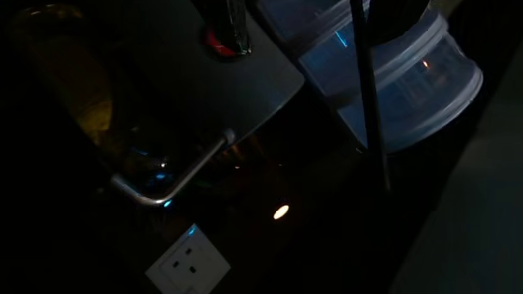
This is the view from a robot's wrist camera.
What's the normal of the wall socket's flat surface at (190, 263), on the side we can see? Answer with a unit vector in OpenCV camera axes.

x=0.45, y=-0.13, z=-0.88

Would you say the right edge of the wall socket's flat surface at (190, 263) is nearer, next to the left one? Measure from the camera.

No

